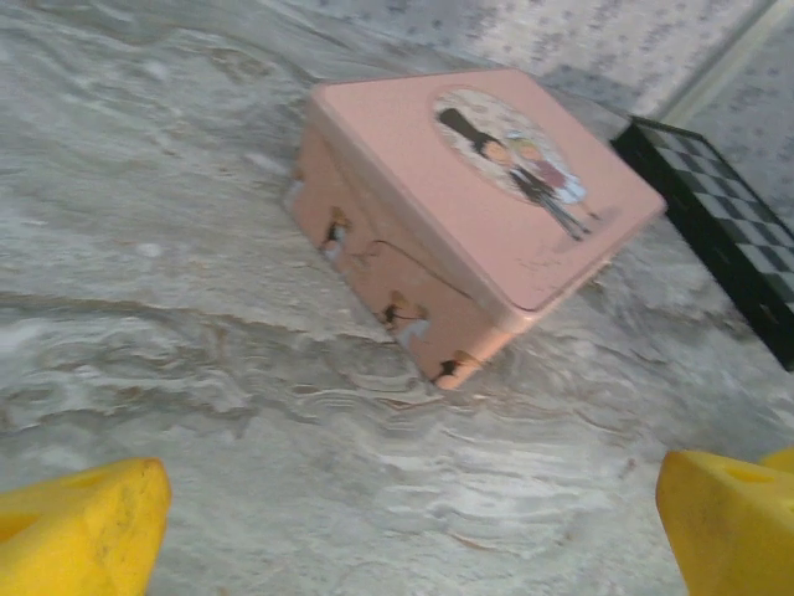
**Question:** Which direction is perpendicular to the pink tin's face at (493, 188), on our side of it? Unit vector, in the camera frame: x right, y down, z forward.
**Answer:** (0.41, -0.56, -0.72)

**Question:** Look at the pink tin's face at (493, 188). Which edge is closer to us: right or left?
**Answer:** Left

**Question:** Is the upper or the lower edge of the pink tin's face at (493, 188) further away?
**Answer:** Upper

